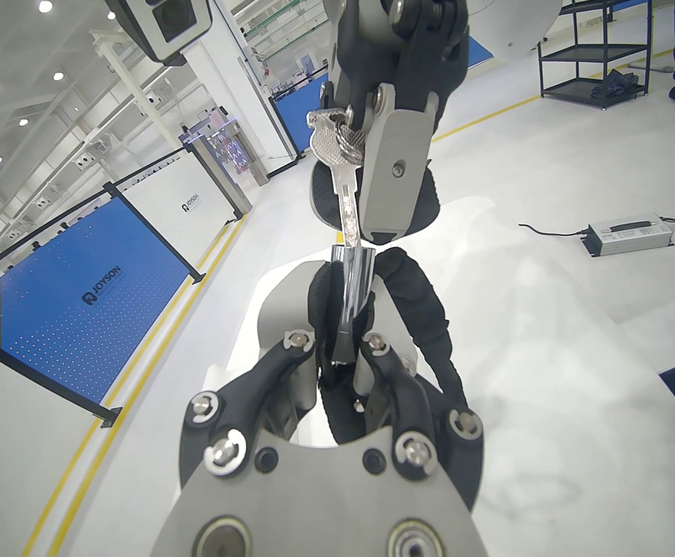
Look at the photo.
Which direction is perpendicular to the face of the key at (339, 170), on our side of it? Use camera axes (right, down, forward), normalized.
(-0.15, 0.13, -0.98)
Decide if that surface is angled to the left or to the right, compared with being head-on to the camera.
To the left.
